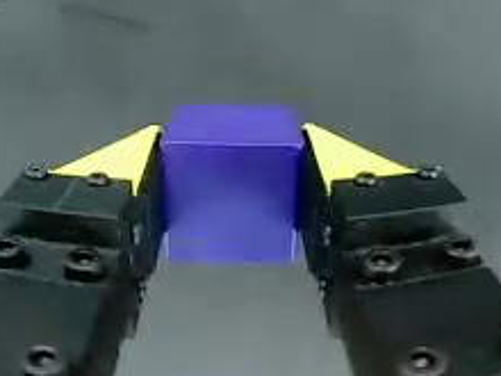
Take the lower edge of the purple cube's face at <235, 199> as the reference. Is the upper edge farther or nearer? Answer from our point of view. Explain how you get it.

Normal (right, down, forward): x=0.00, y=0.54, z=-0.84
Result: nearer

